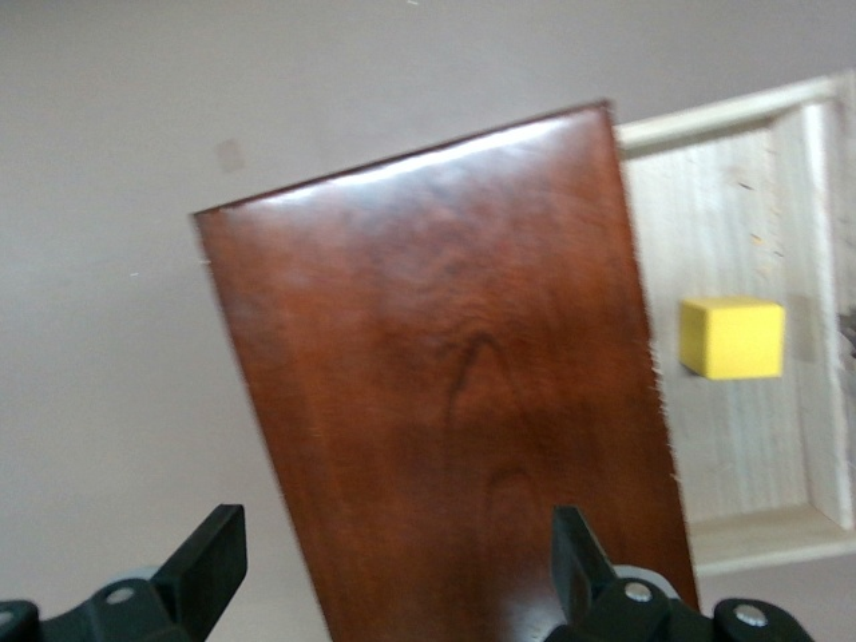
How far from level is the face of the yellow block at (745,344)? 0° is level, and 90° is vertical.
2°
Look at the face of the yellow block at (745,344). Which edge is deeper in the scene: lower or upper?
lower
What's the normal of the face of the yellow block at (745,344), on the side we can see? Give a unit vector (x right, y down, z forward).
[-0.06, 0.18, -0.98]
